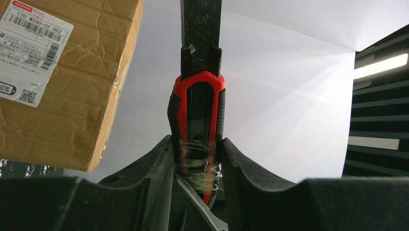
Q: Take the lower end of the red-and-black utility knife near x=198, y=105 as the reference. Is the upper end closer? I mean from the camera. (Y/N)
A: Y
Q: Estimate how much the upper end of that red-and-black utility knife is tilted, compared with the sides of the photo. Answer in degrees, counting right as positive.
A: 0
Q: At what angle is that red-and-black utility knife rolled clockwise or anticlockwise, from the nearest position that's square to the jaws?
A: 0 deg.
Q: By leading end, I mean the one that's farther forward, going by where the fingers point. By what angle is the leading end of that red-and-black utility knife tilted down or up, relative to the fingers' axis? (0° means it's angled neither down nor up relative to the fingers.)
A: Up by 66 deg.
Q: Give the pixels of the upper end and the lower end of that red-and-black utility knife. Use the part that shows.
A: x=198, y=0 and x=199, y=206
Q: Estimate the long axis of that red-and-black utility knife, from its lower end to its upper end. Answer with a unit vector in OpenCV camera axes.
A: x=0.00, y=-0.90, z=-0.43
